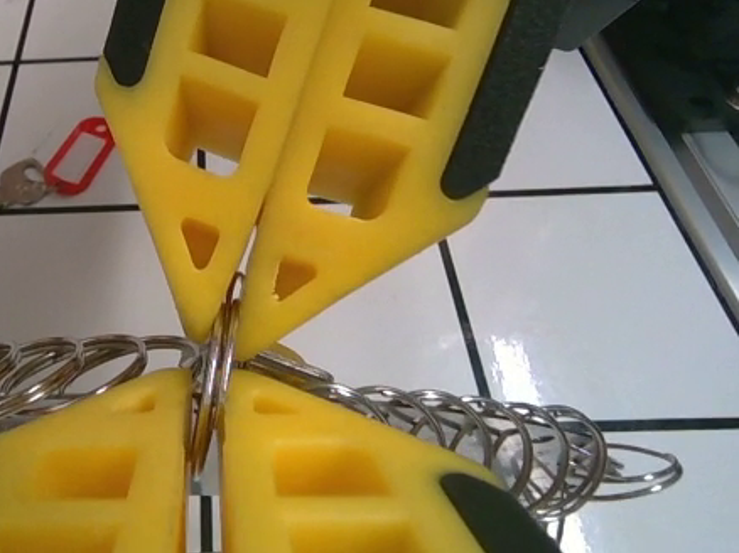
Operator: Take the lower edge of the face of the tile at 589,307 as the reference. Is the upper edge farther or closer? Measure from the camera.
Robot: Farther.
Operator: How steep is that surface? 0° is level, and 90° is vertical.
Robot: 0 deg.
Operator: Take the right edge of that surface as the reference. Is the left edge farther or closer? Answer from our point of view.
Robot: Closer.
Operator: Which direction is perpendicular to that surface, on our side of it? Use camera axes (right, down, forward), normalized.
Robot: x=0.15, y=-0.50, z=-0.85
